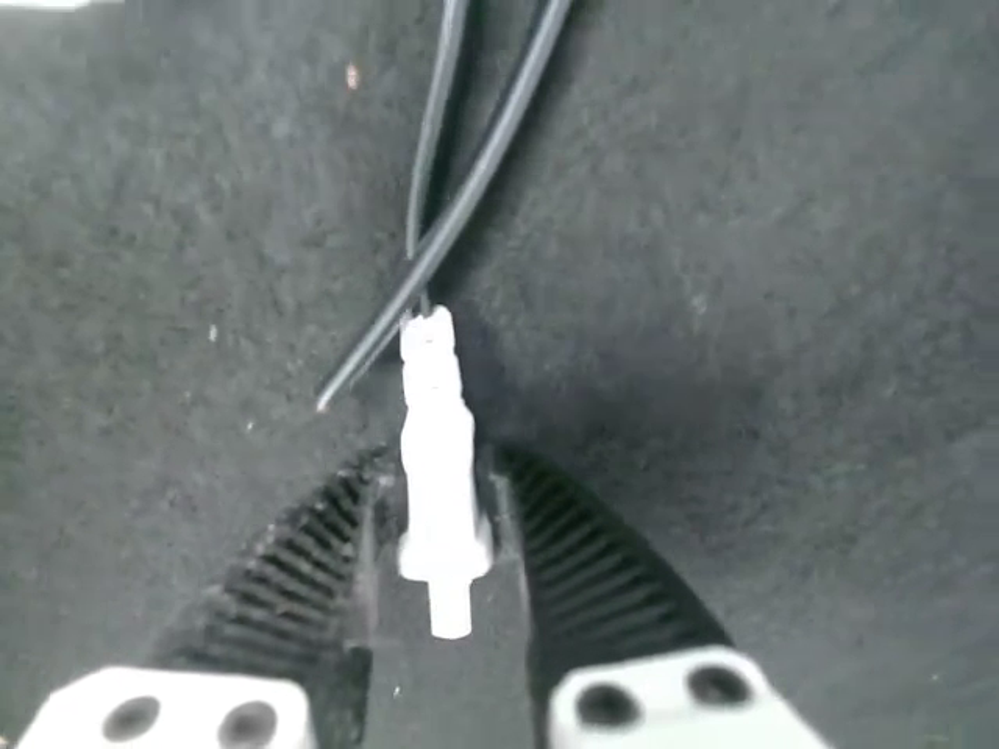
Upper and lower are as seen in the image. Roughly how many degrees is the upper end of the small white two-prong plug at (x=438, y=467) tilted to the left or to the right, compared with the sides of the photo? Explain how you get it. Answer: Ends: upper (x=427, y=307); lower (x=451, y=639)
Result: 4 deg to the left.
